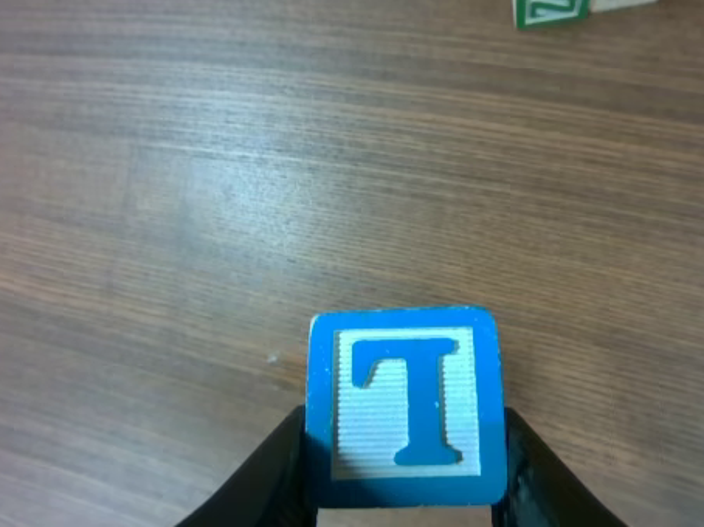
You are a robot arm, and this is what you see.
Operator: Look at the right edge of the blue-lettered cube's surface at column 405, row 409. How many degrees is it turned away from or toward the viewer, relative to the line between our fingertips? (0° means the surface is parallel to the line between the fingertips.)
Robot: Toward the viewer by 2 deg.
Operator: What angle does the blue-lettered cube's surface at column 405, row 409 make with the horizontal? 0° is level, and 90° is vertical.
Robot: 16 deg.
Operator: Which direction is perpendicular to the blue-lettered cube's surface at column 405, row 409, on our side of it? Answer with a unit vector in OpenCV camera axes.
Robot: x=-0.14, y=-0.23, z=-0.96
